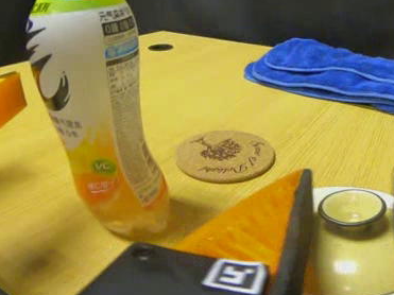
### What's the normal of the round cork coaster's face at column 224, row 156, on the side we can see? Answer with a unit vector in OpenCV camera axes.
x=-0.12, y=-0.84, z=-0.53

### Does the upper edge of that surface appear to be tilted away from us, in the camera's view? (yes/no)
Yes

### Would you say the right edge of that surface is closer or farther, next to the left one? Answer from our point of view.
Closer

